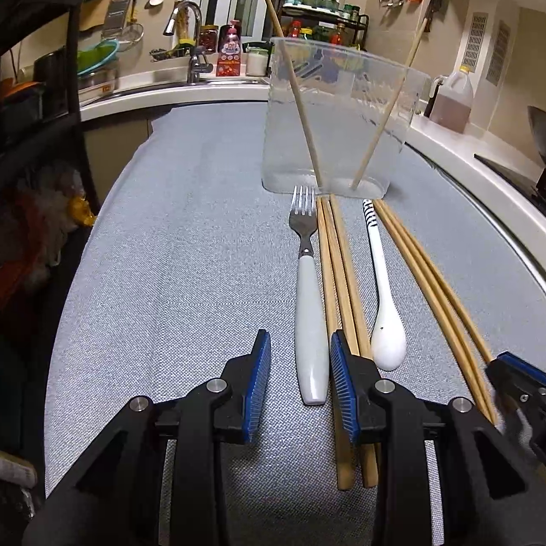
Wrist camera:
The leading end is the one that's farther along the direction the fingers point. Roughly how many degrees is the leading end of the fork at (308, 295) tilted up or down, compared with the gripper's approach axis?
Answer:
up by 29 degrees
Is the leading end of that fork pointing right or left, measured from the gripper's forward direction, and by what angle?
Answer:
left by 2 degrees
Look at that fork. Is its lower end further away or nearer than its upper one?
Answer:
nearer
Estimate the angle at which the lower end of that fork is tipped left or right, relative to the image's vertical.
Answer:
right by 4 degrees
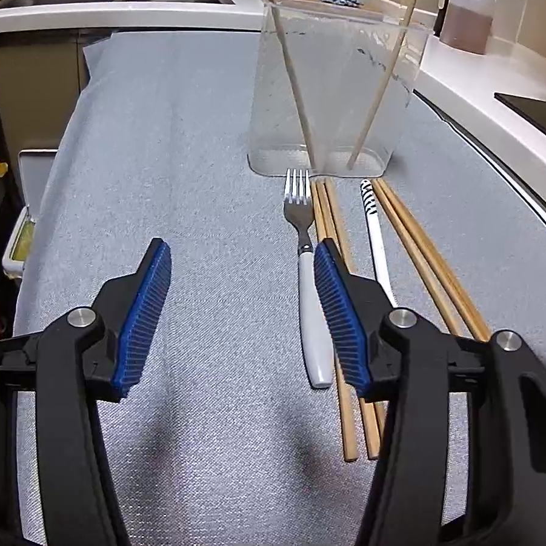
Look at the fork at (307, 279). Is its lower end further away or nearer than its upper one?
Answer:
nearer
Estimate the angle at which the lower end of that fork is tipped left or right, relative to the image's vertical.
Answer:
right by 7 degrees
